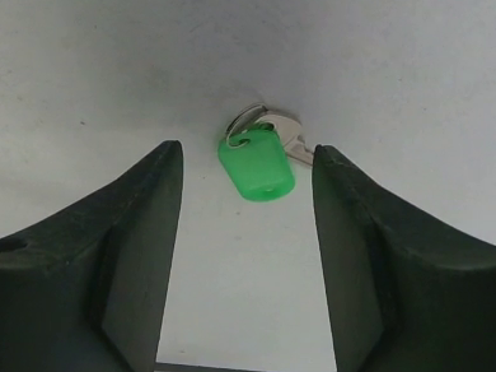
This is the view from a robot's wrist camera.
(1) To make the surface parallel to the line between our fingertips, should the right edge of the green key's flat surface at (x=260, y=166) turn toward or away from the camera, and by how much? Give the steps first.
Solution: Normal (right, down, forward): x=0.21, y=0.82, z=-0.53
Line between the fingertips: x=1.00, y=0.01, z=-0.01
Result: Turn it toward the camera by 13°
